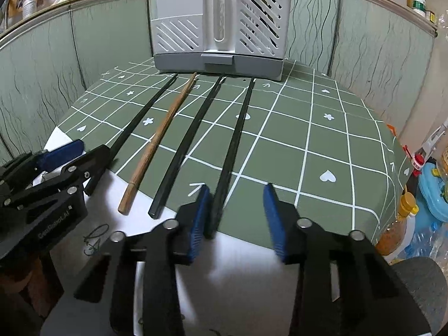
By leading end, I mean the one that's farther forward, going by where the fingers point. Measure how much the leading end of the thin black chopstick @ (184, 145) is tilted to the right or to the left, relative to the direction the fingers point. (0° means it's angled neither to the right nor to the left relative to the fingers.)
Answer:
Right by 10 deg.
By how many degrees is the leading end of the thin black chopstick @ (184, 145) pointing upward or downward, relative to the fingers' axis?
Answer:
Up by 29 deg.
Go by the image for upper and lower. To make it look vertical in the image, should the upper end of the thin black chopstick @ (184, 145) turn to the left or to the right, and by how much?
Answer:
Turn it left by 26 deg.
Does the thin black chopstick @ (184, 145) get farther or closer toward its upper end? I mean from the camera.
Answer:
Farther.
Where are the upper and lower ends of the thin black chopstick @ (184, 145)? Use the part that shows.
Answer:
(222, 76) and (152, 218)
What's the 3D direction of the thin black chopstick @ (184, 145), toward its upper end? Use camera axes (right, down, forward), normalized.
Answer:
x=0.19, y=-0.76, z=0.62
